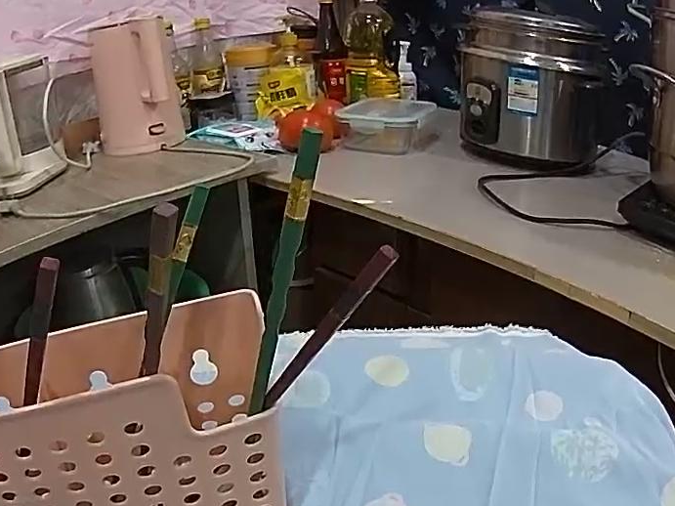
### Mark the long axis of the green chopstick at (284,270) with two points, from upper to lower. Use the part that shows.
(313,127) and (254,414)

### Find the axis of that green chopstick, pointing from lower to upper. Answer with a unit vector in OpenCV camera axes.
x=0.23, y=-0.89, z=-0.40

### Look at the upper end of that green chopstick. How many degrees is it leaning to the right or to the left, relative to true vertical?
16 degrees right.

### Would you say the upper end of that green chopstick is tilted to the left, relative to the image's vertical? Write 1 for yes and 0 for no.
0

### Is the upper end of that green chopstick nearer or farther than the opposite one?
Nearer.

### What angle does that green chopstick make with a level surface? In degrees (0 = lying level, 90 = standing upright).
74 degrees.

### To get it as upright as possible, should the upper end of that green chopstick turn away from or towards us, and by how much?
Turn it 1 degree away from us.

